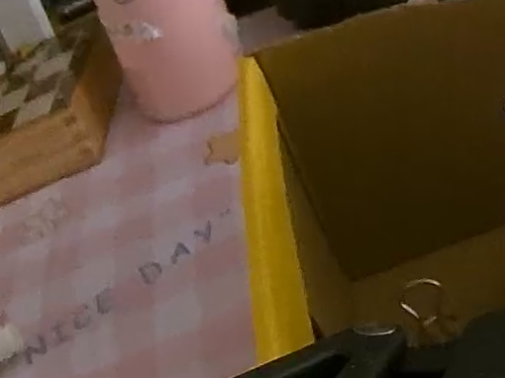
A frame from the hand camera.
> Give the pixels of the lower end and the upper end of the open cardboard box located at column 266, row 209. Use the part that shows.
column 291, row 359 and column 253, row 57
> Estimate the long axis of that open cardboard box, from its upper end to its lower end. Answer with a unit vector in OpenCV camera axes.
[0.05, 0.60, -0.80]
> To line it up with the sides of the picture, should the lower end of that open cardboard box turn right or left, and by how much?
Turn it 7° left.
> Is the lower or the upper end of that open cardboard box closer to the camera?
Lower.
